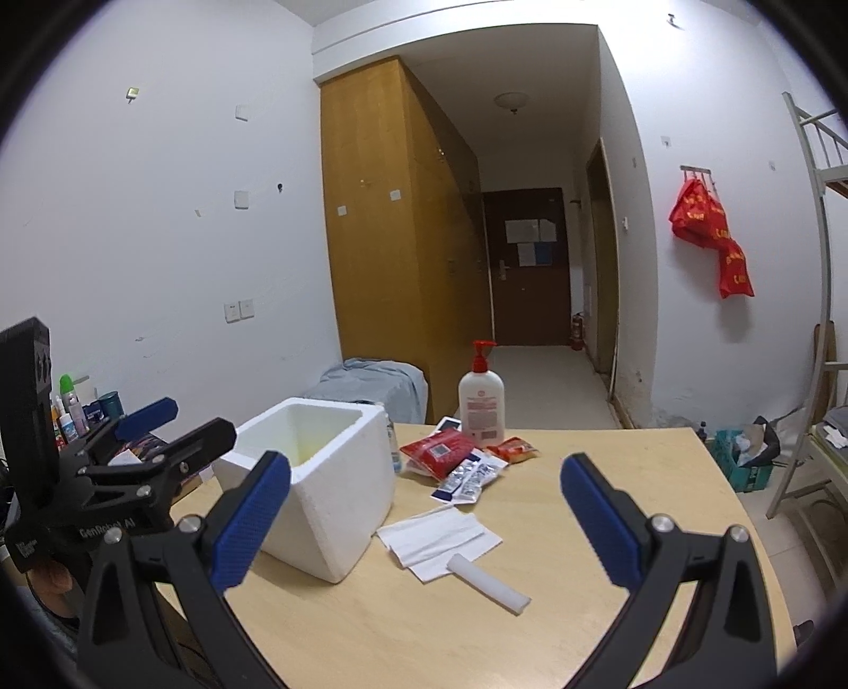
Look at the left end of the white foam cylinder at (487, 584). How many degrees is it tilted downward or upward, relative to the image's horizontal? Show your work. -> Ends: left (450, 558); right (525, 607)
Result: 33° up.
